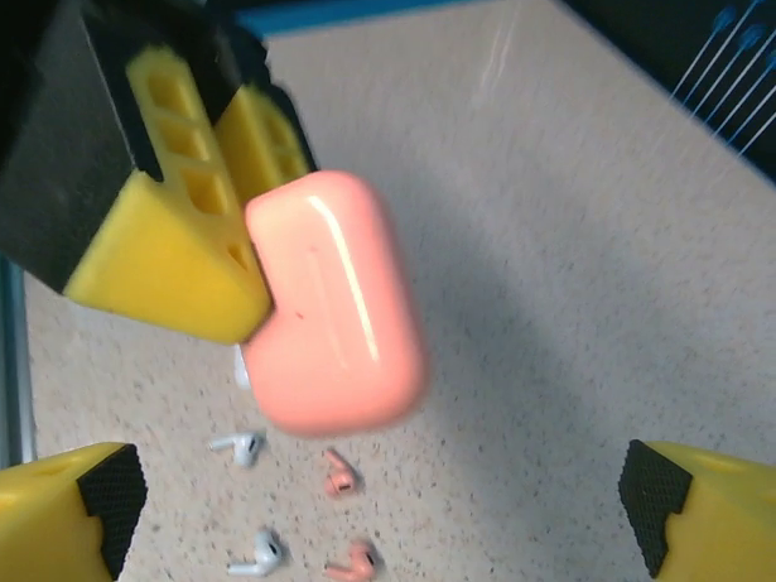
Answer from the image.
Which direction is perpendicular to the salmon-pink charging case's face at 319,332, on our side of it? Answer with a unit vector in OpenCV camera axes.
(-0.34, 0.10, -0.93)
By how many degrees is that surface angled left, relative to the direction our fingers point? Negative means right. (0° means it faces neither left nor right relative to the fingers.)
22
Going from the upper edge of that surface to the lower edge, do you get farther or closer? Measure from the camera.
farther
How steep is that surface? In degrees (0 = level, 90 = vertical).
46°
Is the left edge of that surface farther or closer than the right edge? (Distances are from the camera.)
farther
